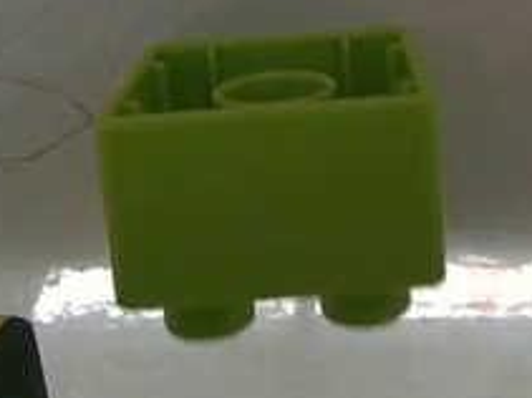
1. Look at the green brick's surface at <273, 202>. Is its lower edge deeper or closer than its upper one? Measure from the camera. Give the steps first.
Normal (right, down, forward): (-0.05, 0.31, -0.95)
Result: Deeper.
